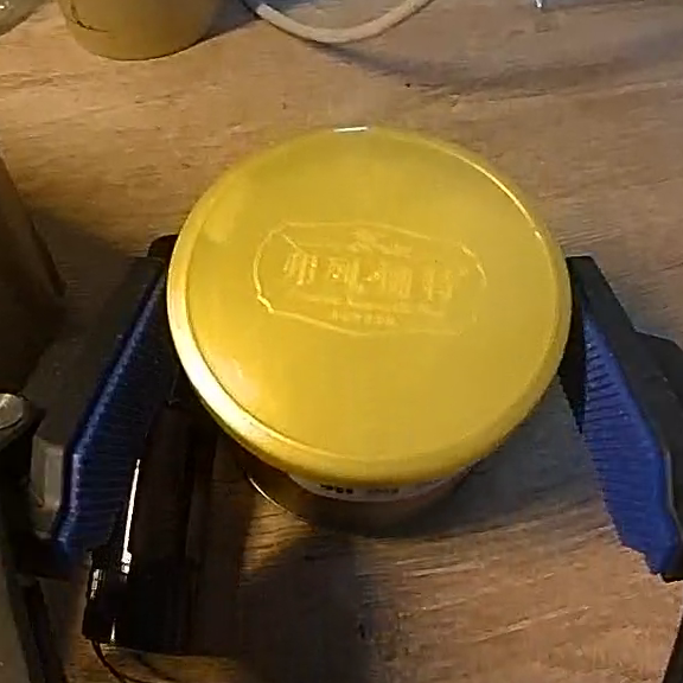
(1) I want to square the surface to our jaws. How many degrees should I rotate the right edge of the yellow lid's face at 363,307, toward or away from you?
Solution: Turn it 2° toward me
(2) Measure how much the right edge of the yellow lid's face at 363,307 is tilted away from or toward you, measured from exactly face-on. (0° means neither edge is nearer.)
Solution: 2° away from me
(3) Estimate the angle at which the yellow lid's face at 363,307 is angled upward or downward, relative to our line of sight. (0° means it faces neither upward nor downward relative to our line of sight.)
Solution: 25° upward
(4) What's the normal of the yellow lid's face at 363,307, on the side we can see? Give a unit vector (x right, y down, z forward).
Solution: [0.01, -0.37, -0.93]
